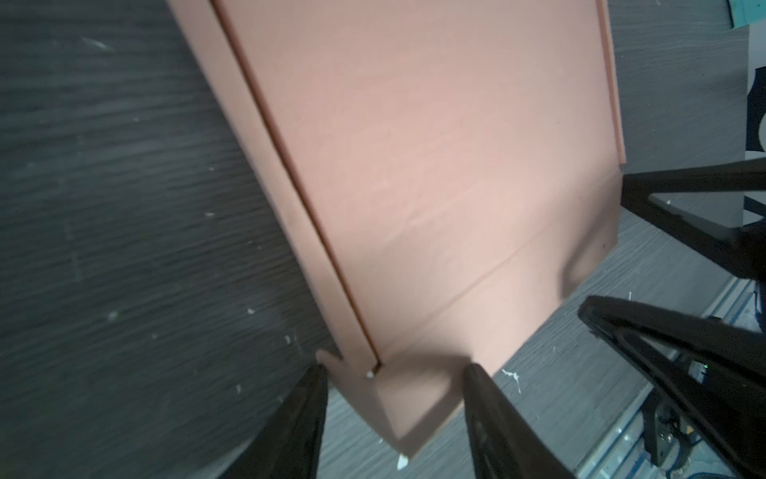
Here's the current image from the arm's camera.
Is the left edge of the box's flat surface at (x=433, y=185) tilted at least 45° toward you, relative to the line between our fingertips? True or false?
false
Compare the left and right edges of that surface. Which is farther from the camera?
the right edge
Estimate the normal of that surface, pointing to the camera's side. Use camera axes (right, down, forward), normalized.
[0.46, 0.13, -0.88]
